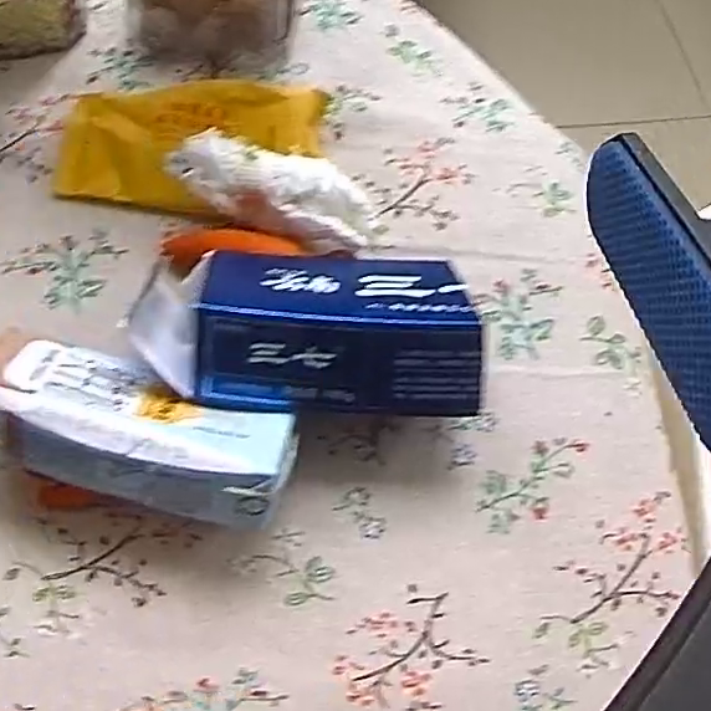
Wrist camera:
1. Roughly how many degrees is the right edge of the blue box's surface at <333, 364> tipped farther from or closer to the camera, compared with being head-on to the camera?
farther by 3 degrees
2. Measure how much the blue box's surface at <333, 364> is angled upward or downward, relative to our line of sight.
down by 24 degrees
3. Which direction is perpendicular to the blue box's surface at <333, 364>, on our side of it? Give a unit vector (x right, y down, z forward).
[0.07, 0.39, -0.92]
